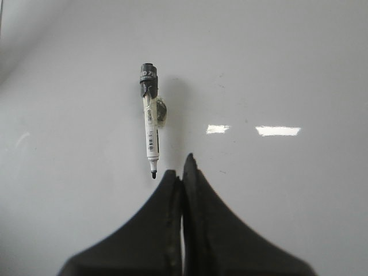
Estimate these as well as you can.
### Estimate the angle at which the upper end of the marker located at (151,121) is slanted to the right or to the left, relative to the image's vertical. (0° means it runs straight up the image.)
To the left by 3 degrees

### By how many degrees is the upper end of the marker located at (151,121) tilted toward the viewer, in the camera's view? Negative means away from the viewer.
-4

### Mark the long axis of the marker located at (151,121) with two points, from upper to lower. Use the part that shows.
(148,63) and (153,178)

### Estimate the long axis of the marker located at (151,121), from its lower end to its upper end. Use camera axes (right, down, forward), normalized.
[-0.05, -1.00, -0.01]

